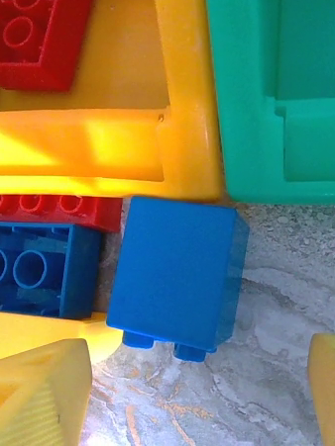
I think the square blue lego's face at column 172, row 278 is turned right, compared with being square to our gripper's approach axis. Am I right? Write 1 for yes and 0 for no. 0
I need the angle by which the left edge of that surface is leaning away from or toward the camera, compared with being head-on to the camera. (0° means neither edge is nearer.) 18 degrees away from the camera
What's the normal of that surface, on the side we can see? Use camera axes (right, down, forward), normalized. [-0.33, -0.15, -0.93]
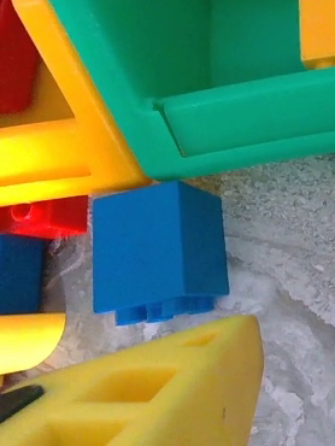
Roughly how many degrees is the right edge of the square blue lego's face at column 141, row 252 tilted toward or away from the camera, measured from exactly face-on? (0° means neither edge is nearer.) 34 degrees toward the camera
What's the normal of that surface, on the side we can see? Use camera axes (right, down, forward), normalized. [-0.52, -0.15, -0.84]
